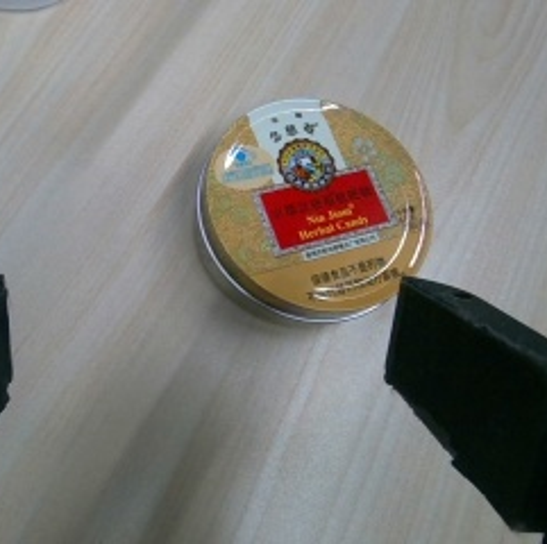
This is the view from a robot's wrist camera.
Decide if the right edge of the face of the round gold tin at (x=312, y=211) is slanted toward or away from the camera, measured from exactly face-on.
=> Away
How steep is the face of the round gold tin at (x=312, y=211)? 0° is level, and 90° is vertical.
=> 0 deg
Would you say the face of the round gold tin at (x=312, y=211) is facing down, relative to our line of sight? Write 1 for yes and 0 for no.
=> 0
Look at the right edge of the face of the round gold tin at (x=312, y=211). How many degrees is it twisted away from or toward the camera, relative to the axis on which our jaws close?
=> Away by 6 deg
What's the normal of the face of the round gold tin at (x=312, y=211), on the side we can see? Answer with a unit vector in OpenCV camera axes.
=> (0.32, -0.30, -0.90)
